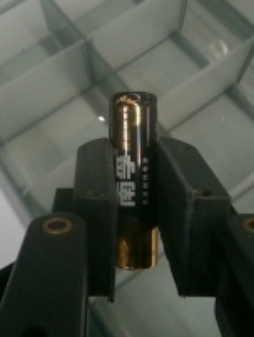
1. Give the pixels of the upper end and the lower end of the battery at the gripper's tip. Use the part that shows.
(133, 92) and (138, 269)
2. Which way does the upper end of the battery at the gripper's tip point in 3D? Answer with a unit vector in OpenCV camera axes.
[-0.03, -1.00, -0.06]
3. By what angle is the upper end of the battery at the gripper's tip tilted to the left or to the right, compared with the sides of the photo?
2 deg to the left
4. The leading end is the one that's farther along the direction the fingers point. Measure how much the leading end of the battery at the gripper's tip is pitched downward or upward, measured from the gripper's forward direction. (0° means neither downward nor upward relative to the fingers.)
73 deg upward
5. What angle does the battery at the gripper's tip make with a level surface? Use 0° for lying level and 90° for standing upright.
22 deg
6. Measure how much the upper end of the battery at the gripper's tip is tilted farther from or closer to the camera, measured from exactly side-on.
5 deg closer to the camera
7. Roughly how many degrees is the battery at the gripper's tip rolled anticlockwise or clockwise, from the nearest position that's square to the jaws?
2 deg anticlockwise
